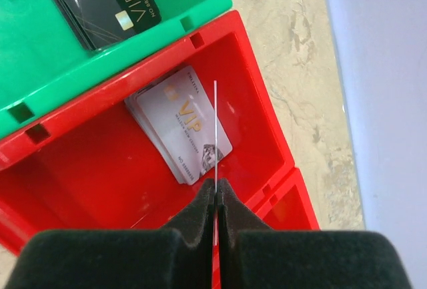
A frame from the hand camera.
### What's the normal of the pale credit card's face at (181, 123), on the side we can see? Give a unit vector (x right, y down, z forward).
(0.54, 0.14, -0.83)

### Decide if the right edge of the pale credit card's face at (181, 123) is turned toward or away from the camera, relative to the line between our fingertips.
away from the camera

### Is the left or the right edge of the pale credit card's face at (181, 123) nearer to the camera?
the left edge

